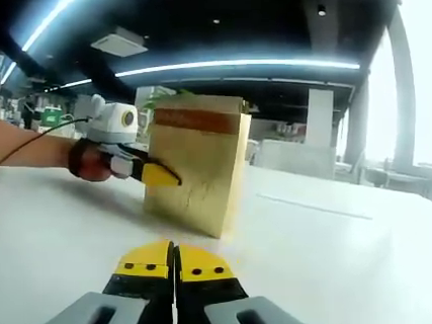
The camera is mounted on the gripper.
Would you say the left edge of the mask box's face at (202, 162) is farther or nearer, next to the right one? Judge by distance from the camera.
farther

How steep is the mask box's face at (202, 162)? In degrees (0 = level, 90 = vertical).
89 deg

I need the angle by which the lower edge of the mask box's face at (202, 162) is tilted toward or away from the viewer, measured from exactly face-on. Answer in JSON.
{"direction": "away", "degrees": 4}

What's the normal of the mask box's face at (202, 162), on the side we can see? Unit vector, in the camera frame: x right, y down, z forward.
x=-0.43, y=0.06, z=-0.90

